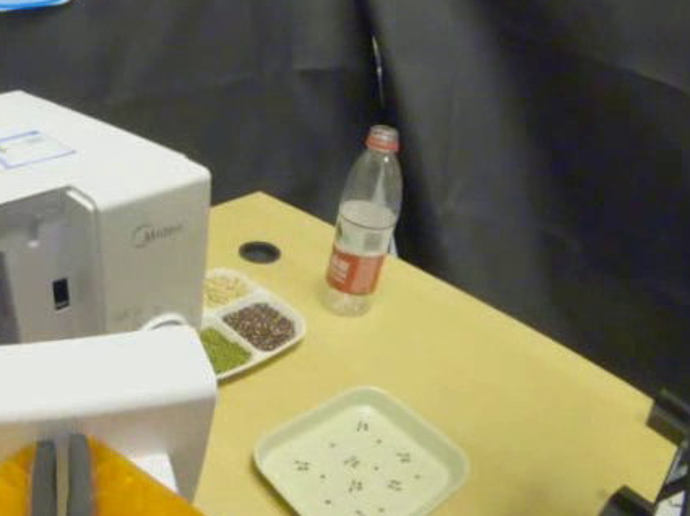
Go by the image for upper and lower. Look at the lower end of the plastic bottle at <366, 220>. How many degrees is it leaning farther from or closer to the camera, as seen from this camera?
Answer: 21 degrees farther
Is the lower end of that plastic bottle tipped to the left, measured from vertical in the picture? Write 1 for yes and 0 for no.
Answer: 1
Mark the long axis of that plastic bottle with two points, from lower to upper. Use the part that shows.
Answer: <340, 315> and <383, 125>
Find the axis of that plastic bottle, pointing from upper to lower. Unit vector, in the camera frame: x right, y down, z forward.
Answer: x=-0.20, y=0.88, z=0.42
